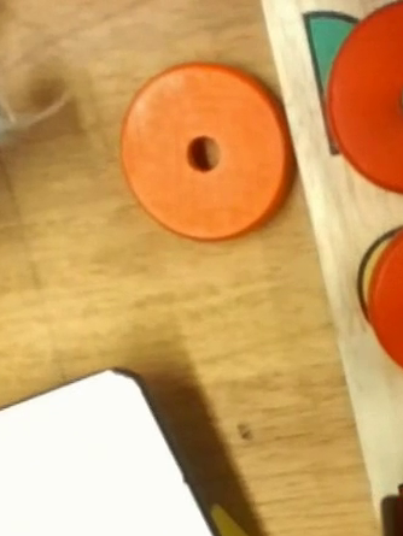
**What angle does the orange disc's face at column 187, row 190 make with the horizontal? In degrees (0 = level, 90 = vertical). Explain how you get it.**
Normal (right, down, forward): [-0.16, 0.15, -0.98]
Up: [-0.17, 0.14, -0.98]
Result: 1 degree.

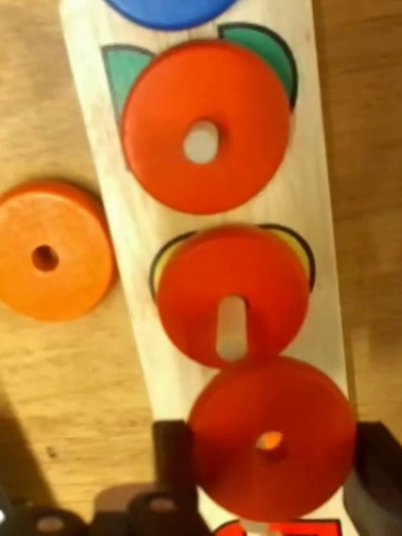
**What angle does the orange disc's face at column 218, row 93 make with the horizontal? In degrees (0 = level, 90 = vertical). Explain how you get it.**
Normal (right, down, forward): [0.02, 0.39, -0.92]
Up: [-0.02, 0.36, -0.93]
Result: 3 degrees.

